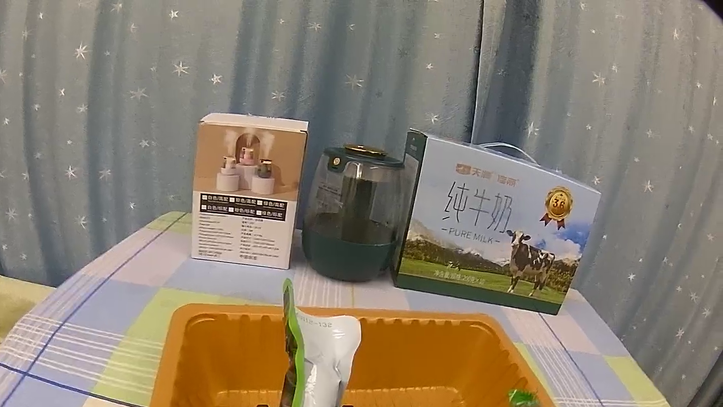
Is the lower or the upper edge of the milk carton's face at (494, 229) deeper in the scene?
lower
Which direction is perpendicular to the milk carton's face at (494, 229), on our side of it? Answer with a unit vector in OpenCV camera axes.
x=0.05, y=0.23, z=-0.97
